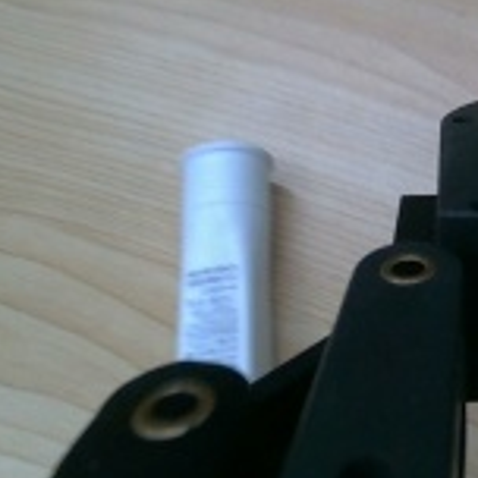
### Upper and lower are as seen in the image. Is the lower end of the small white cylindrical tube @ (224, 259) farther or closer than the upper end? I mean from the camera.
closer

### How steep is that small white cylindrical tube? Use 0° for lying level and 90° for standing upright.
3 degrees

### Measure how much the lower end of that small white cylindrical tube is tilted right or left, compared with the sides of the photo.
1 degree left

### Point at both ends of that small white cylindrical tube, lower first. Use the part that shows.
(222, 383) and (225, 142)

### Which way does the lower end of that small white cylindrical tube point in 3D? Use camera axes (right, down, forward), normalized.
x=0.02, y=0.94, z=-0.35

